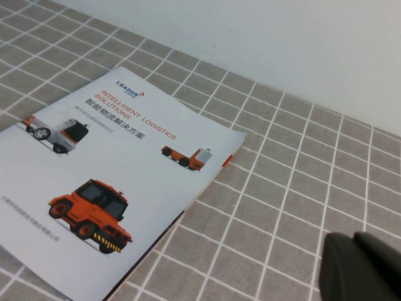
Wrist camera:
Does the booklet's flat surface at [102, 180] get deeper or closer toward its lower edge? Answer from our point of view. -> Closer.
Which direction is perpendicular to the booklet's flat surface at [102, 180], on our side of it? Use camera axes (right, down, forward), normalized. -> [0.24, -0.70, -0.67]
